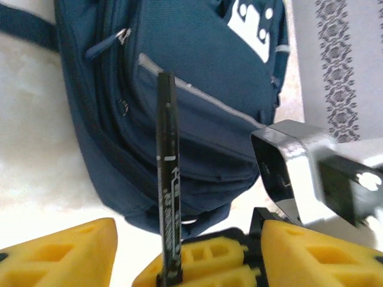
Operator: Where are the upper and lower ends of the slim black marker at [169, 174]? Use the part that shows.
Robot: [166, 72] and [173, 286]
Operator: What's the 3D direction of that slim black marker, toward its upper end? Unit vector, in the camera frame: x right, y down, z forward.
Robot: (-0.01, -0.97, -0.25)
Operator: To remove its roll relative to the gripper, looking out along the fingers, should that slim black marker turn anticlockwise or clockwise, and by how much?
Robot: turn it 1 deg clockwise
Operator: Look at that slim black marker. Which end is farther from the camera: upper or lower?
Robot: lower
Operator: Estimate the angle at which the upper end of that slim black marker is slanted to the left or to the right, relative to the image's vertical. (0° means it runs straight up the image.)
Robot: 2 deg left
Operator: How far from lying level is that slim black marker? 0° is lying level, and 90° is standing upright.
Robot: 13 deg
